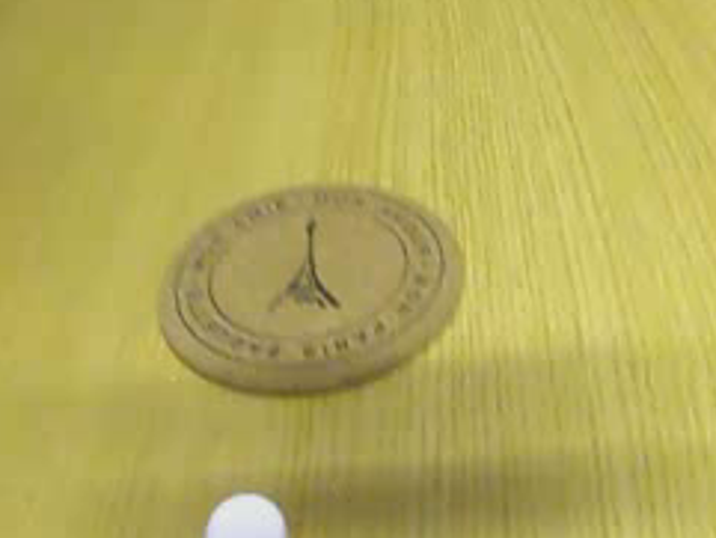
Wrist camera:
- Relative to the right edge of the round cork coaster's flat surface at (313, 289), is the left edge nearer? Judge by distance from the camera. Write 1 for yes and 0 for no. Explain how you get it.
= Normal (right, down, forward): [-0.17, -0.73, -0.66]
Result: 0
